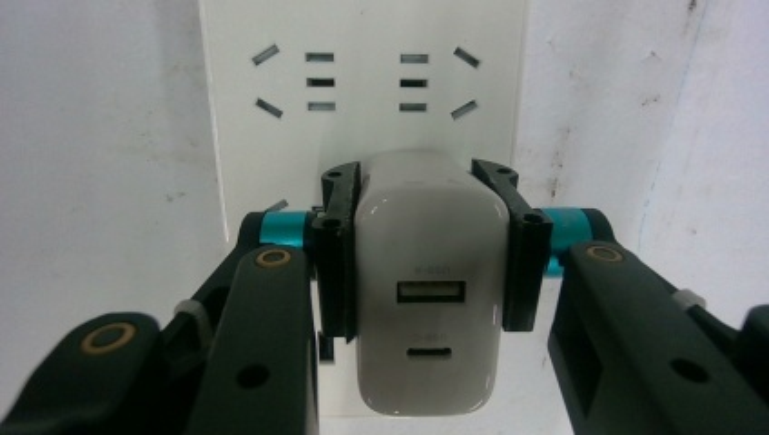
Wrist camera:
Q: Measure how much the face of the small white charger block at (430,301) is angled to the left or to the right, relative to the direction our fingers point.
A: To the right by 1°
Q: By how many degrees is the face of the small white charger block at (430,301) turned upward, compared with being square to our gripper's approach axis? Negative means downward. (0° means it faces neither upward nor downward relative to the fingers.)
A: 2
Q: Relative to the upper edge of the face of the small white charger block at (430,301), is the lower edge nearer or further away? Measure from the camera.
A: Further away
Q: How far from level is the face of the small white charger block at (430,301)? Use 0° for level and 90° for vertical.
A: 2°
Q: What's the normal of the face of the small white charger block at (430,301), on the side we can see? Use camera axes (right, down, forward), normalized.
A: [0.02, 0.26, -0.97]
